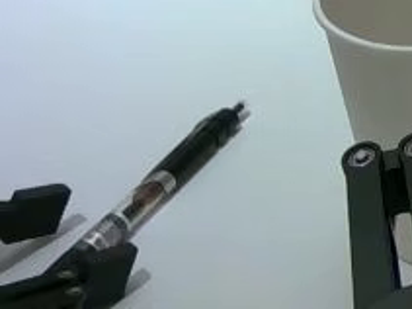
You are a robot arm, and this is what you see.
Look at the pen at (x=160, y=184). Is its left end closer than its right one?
yes
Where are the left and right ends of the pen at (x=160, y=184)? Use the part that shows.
(x=59, y=279) and (x=244, y=104)
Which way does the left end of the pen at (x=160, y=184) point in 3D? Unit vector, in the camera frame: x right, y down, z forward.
(-0.57, 0.58, -0.59)
